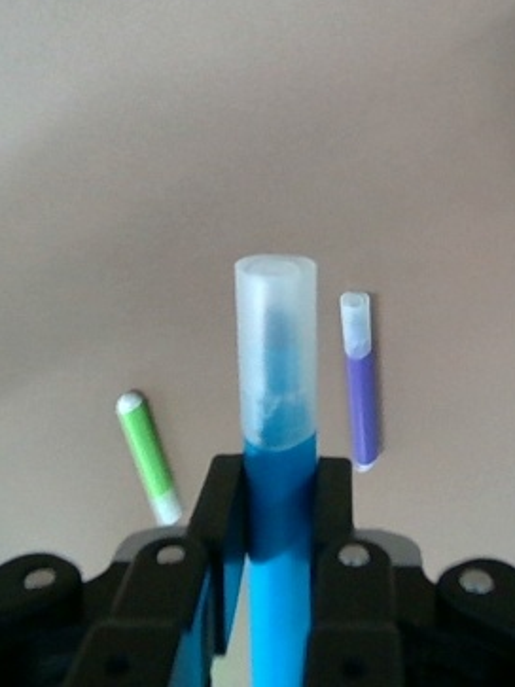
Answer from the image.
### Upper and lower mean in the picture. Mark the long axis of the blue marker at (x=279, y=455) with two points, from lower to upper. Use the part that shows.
(x=282, y=686) and (x=276, y=256)

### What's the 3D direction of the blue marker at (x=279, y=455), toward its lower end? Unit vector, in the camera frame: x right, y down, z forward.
[0.03, 0.94, 0.33]

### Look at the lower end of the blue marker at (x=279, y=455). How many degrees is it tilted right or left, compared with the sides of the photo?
1° right

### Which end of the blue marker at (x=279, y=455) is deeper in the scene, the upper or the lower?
lower

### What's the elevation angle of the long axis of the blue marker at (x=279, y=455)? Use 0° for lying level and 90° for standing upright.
23°

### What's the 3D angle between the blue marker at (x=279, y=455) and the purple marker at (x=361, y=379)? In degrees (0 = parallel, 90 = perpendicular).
23°

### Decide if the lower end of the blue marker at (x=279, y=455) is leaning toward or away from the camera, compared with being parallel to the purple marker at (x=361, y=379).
toward

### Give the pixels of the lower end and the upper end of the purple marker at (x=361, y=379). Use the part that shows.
(x=368, y=470) and (x=353, y=291)

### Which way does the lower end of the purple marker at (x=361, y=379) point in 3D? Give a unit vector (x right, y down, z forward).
[0.14, 0.75, 0.65]

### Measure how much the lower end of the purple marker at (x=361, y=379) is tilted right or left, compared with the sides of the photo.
5° right

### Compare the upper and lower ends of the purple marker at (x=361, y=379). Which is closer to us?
upper

